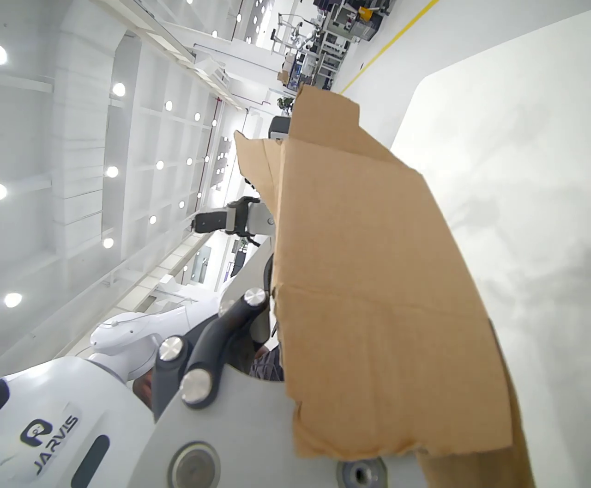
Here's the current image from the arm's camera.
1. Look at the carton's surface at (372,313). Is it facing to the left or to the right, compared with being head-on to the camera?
Right
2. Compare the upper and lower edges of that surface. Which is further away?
Upper
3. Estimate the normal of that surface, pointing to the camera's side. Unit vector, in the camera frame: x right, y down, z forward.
[0.15, -0.46, -0.88]
